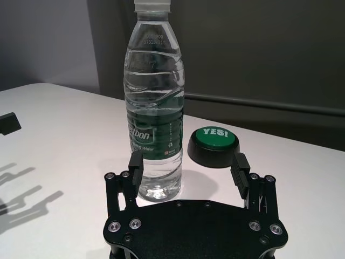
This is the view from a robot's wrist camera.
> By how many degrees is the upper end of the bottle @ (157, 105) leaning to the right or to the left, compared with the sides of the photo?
3 degrees left
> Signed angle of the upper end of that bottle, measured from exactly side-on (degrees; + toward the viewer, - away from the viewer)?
24
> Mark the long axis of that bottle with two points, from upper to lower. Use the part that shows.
(151, 0) and (163, 201)
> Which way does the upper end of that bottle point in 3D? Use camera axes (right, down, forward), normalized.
(-0.02, -0.90, -0.44)
